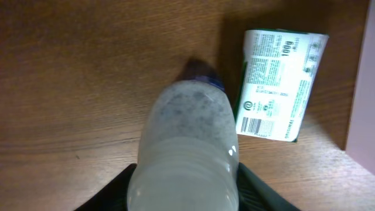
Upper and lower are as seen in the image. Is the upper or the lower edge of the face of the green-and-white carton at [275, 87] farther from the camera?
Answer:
Lower.
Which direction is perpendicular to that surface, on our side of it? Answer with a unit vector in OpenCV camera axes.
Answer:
x=-0.12, y=0.31, z=-0.94
